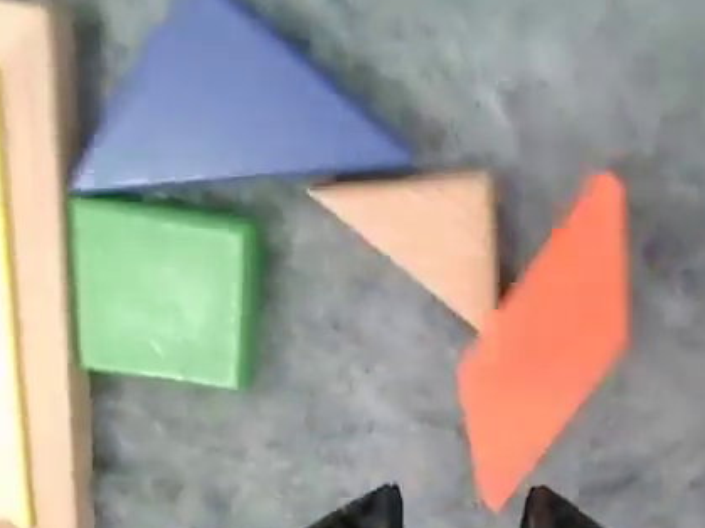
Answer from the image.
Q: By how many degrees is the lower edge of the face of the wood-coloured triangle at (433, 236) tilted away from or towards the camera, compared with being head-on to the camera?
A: 10 degrees away
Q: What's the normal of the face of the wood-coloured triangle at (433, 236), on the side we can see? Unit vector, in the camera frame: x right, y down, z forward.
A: x=-0.12, y=0.21, z=-0.97
